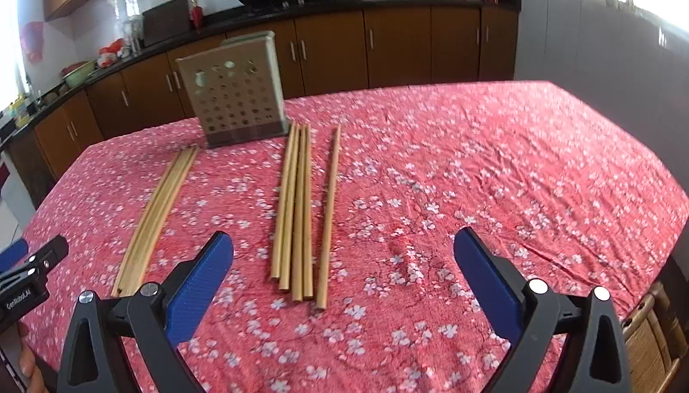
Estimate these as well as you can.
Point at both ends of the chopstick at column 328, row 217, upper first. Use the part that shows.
column 338, row 125 and column 320, row 309
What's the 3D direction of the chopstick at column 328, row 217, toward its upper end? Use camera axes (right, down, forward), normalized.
x=0.03, y=-0.68, z=0.73
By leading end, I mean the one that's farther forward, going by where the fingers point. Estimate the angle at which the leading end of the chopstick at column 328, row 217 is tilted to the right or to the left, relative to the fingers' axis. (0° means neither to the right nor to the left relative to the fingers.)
2° to the right
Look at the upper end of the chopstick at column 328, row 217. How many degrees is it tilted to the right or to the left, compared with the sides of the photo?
6° to the right
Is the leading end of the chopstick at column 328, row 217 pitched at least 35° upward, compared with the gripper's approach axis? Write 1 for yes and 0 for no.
0
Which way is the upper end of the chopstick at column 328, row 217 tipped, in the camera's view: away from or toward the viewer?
away from the viewer
